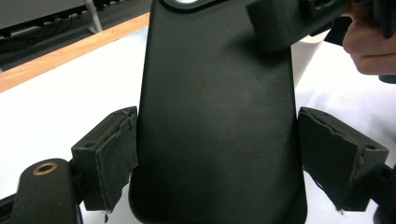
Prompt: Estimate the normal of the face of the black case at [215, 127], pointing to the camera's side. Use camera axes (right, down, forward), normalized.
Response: [-0.08, -0.26, -0.96]

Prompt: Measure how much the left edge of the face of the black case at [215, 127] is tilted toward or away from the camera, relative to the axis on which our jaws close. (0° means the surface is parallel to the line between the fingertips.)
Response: 5 degrees away

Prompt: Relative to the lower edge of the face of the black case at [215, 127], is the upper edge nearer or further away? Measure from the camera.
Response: Further away

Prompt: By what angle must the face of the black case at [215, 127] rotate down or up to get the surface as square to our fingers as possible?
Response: Turn it 32 degrees down

